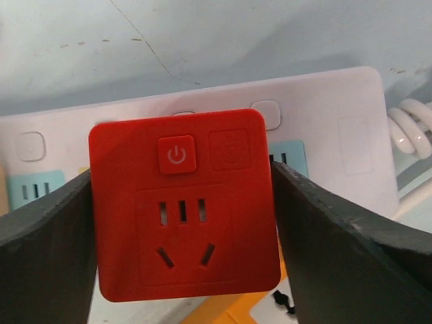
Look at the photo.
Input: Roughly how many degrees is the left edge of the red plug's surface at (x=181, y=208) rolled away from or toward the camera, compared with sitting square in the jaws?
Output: Away from the camera by 1°
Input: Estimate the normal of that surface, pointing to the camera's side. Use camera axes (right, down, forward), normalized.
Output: x=0.05, y=0.02, z=-1.00
